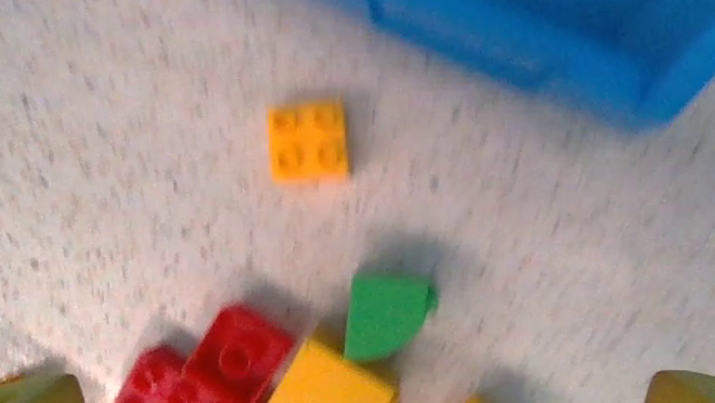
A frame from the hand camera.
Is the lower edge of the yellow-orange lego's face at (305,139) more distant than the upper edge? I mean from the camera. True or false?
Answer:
False.
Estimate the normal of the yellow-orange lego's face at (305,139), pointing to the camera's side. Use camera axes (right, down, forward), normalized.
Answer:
x=-0.07, y=-0.08, z=-0.99
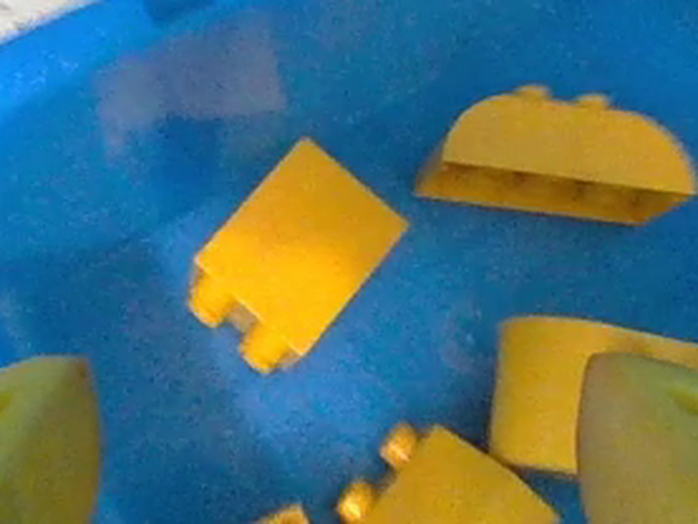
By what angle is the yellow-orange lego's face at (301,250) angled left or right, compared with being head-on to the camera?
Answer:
Right by 7°.
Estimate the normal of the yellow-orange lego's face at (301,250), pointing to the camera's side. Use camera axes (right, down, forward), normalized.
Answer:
x=0.16, y=-0.19, z=-0.97
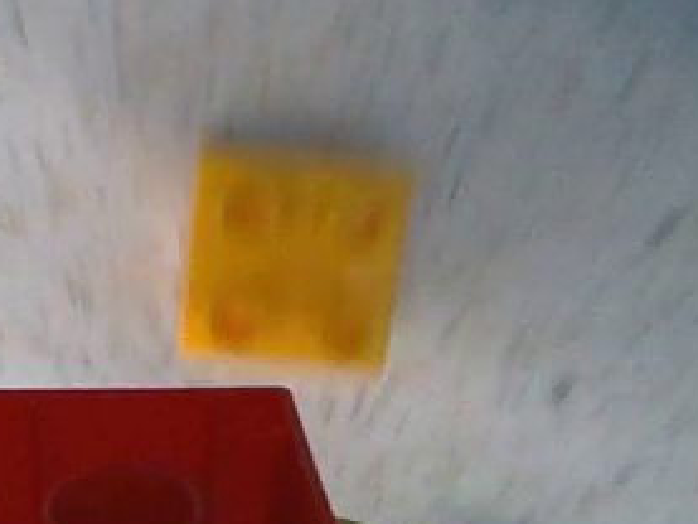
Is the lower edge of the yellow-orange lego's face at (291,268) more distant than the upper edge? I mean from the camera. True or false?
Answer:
True.
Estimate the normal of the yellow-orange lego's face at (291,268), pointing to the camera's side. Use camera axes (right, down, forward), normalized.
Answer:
x=0.16, y=0.20, z=-0.97
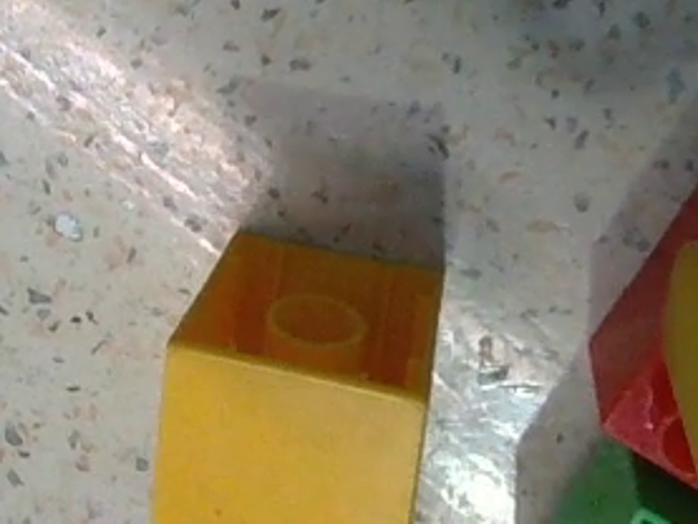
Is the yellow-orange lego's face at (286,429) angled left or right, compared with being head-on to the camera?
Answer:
Left.
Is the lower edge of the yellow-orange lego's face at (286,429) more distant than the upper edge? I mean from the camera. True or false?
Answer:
True.
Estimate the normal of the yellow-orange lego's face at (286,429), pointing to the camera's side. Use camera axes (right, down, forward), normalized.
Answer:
x=-0.15, y=0.39, z=-0.91
